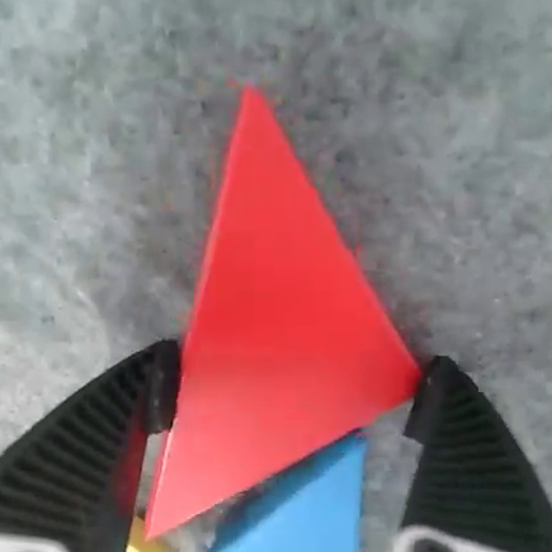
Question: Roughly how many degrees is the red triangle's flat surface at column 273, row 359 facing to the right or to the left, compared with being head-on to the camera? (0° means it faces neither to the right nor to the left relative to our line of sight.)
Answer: 6 degrees right

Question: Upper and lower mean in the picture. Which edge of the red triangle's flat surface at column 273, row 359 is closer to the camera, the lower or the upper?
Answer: upper

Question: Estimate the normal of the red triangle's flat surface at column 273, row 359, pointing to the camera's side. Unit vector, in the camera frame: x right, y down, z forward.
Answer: [0.10, 0.30, -0.95]

